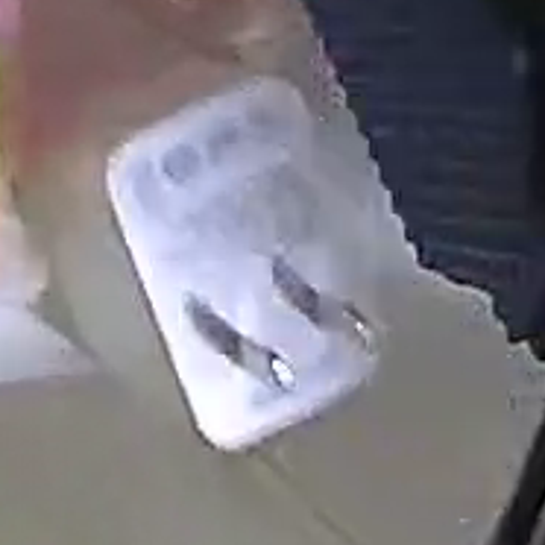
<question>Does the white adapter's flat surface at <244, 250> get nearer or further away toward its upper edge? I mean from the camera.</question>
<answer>nearer</answer>
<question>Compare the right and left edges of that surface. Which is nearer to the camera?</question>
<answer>left</answer>
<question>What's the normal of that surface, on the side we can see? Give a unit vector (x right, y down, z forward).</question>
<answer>(0.41, 0.20, -0.89)</answer>
